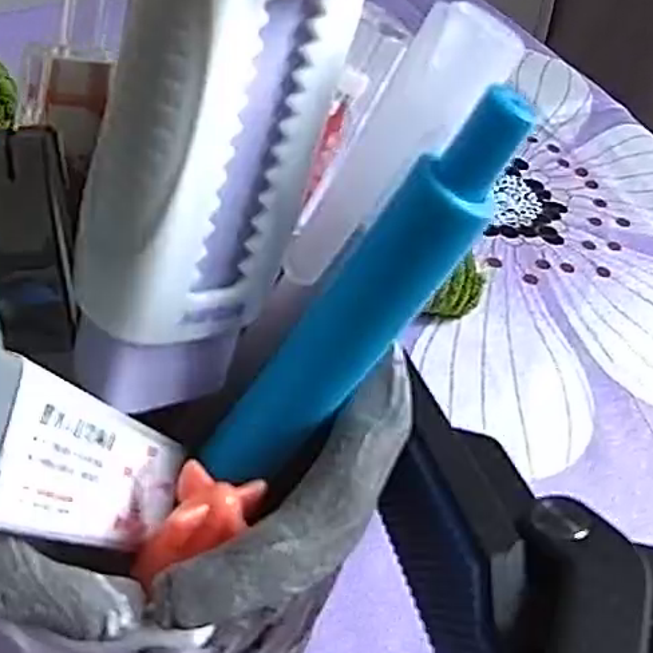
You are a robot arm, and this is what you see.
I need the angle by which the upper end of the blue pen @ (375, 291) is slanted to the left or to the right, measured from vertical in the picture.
37 degrees to the right
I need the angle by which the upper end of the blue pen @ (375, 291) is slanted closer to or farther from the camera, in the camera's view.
31 degrees closer to the camera
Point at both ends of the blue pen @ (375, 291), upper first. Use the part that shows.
(515, 90) and (221, 482)
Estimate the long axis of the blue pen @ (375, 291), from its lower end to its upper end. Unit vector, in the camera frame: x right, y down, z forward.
x=0.51, y=-0.68, z=-0.54
